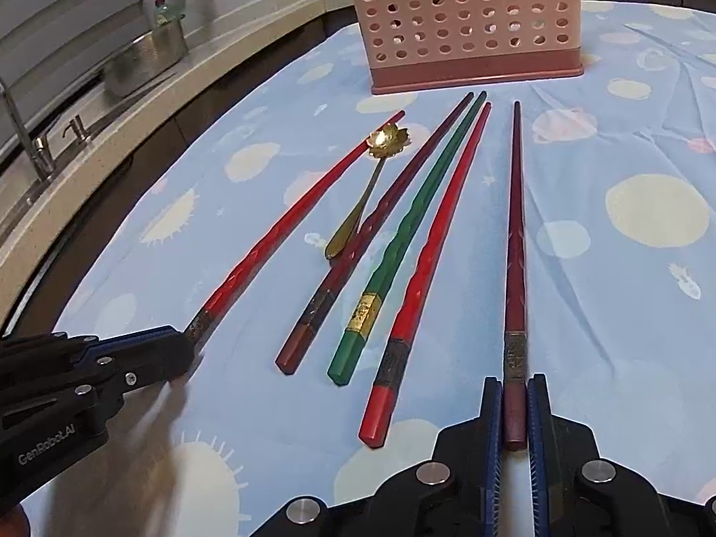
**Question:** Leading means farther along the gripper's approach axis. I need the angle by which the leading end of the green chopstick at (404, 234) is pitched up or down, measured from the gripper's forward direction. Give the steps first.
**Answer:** Ends: upper (485, 92); lower (335, 383)
Axis, lower to upper (right, down, forward): (0.40, -0.72, 0.57)
Fingers: (0.36, -0.21, 0.91)
Result: 34 deg up

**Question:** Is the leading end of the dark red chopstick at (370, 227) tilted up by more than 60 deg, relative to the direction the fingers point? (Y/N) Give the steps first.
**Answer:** Ends: upper (472, 93); lower (281, 371)
Axis, lower to upper (right, down, forward): (0.46, -0.72, 0.53)
Fingers: (0.36, -0.21, 0.91)
Result: N

